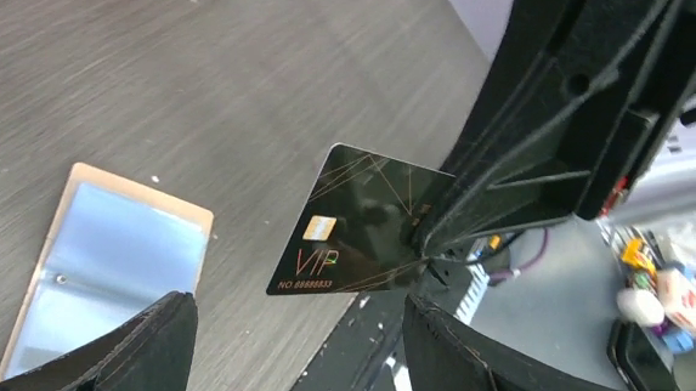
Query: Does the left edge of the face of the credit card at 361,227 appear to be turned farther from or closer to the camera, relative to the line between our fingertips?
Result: Closer.
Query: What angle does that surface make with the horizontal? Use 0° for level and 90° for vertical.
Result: 46 deg.
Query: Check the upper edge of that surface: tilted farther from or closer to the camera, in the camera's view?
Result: Closer.
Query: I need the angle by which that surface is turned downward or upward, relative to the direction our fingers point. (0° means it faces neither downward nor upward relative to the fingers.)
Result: Up by 10 deg.
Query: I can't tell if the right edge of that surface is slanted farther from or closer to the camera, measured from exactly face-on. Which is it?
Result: Farther.
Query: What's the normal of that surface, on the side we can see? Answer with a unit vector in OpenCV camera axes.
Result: x=0.62, y=0.47, z=-0.63
